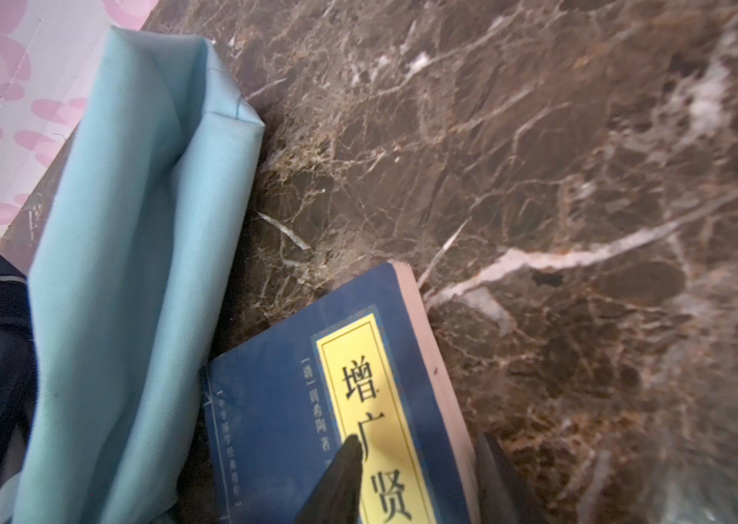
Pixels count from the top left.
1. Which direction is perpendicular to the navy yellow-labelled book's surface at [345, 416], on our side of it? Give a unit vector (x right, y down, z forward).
x=-0.57, y=-0.08, z=-0.81
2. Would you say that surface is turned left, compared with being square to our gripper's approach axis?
yes
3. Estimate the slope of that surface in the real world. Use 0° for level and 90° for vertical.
0°
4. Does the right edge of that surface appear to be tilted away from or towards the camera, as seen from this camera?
towards
